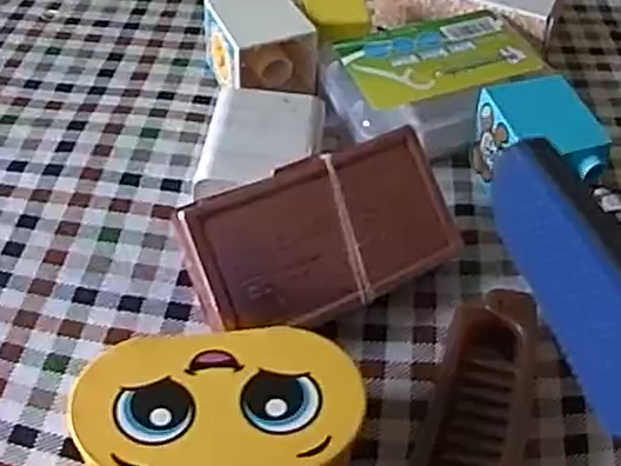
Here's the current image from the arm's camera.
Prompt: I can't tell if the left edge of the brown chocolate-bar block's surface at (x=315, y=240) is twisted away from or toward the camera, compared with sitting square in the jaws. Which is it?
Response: toward

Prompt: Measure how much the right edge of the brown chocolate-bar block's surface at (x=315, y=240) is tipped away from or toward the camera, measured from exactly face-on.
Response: 19° away

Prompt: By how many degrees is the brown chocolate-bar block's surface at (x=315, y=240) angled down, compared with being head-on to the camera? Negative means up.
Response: -6

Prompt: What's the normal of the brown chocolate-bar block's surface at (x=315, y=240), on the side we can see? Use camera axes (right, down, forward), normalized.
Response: x=0.33, y=-0.11, z=-0.94

